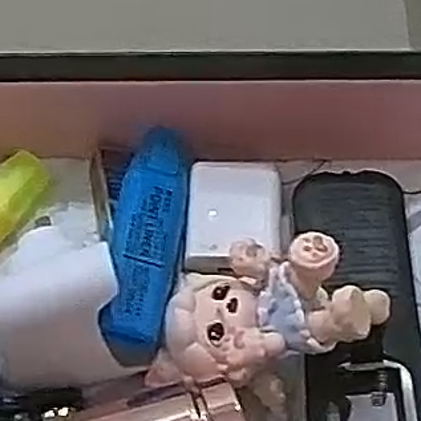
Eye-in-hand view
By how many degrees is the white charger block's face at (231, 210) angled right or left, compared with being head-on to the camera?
3° left.
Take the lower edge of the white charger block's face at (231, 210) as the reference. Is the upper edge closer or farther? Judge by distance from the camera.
Farther.
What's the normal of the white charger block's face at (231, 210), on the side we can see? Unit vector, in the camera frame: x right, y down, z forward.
(-0.06, -0.61, -0.79)
